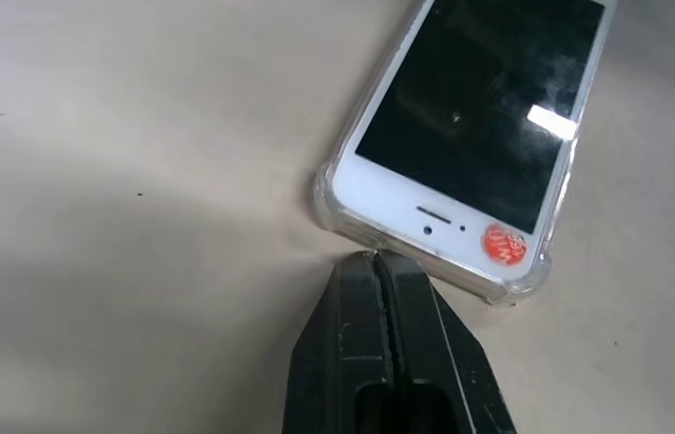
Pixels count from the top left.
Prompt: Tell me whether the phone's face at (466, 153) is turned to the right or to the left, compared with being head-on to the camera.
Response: To the right

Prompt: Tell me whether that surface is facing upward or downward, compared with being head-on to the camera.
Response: Upward

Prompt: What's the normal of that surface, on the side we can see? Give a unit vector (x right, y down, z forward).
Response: (0.12, -0.40, -0.91)

